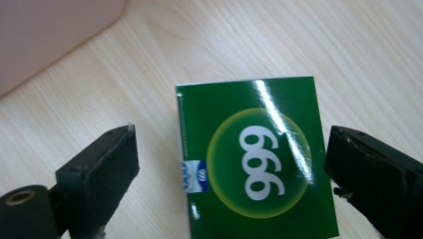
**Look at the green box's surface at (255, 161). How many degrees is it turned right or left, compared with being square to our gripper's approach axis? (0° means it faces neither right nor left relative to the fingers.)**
Right by 6 deg.

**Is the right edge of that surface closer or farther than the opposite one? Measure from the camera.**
Farther.

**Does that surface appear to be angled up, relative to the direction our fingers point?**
Yes.

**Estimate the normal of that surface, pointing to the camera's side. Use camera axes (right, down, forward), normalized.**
x=0.11, y=-0.09, z=-0.99

